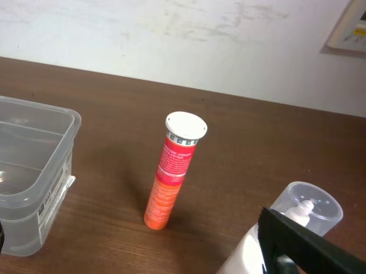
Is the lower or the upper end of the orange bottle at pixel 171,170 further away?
Lower
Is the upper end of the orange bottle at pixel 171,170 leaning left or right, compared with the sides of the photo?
Right
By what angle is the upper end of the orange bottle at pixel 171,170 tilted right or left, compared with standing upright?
0 degrees
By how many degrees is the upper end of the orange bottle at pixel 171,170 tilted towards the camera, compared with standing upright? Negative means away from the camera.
0
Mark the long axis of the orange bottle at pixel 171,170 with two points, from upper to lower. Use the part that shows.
189,113 and 152,228
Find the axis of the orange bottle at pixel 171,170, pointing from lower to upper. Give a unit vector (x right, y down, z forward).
[0.25, -0.79, -0.56]
